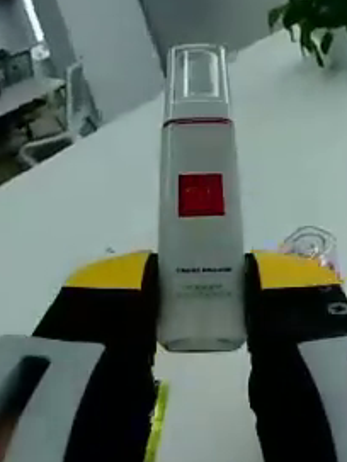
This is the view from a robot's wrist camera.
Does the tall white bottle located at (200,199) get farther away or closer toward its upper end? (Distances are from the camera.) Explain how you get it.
Ends: upper (200,45); lower (199,351)
Axis, lower to upper (right, down, forward): [0.03, -0.97, 0.24]
Result: farther away
